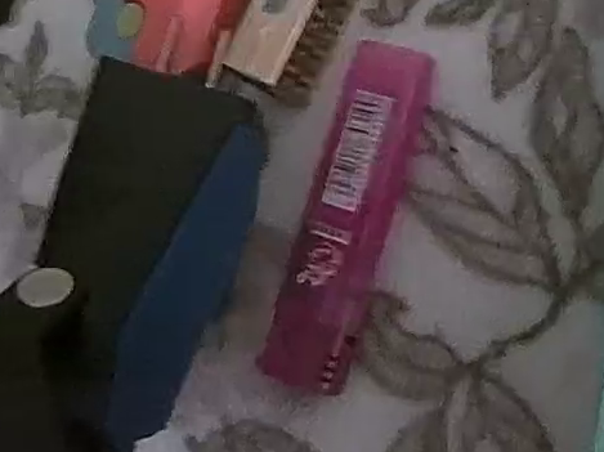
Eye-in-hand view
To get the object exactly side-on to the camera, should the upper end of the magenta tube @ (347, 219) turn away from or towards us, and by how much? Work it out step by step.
Ends: upper (404, 46); lower (292, 390)
Axis, lower to upper (right, down, forward): (0.32, -0.95, -0.04)
Result: Turn it 1 degree away from us.
